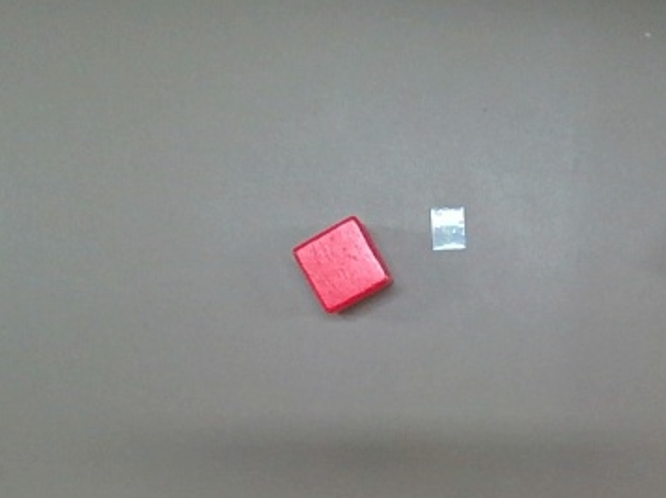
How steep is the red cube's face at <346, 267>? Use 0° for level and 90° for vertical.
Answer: 2 deg
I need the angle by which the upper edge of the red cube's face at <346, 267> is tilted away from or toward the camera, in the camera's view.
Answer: 1 deg away from the camera
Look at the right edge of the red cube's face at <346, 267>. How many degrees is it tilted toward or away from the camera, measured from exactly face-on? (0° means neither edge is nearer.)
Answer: 5 deg toward the camera
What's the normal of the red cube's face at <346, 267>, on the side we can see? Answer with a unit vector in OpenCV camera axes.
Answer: x=-0.11, y=-0.04, z=-0.99
